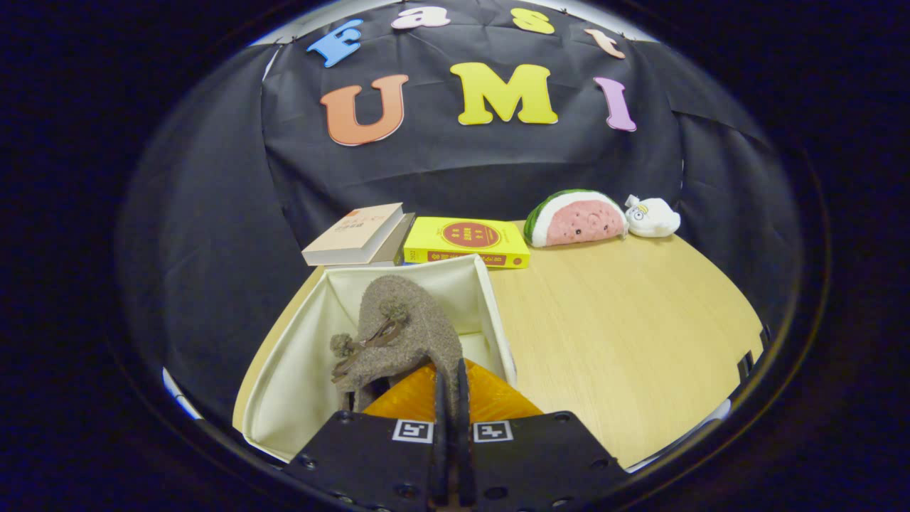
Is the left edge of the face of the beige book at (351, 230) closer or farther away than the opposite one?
farther away
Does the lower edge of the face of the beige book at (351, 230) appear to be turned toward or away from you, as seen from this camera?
toward
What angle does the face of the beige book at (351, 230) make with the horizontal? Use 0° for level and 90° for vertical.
3 degrees
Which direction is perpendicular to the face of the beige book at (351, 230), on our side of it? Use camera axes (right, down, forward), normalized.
x=-0.08, y=-0.84, z=-0.54
